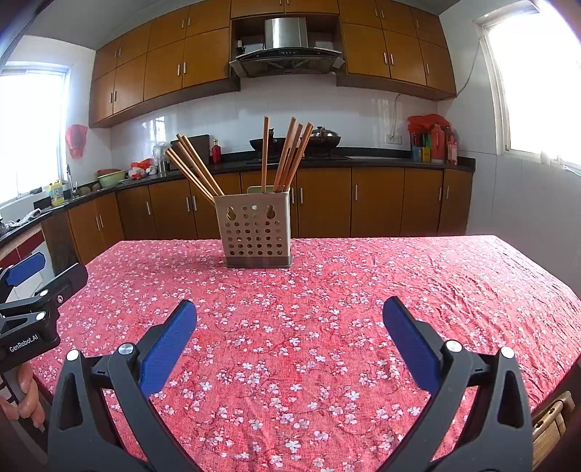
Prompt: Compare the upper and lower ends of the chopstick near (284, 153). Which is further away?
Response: lower

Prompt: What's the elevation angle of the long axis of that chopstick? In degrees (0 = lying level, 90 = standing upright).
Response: 58°

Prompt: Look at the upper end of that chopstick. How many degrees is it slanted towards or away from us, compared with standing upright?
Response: towards by 28°

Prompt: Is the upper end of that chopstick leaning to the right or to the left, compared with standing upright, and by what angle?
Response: right by 17°

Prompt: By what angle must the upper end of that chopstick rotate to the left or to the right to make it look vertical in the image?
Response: turn it left by 15°

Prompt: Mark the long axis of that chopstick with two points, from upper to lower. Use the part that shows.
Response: (295, 117) and (274, 191)

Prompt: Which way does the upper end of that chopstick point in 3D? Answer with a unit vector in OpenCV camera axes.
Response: x=0.25, y=-0.64, z=-0.73

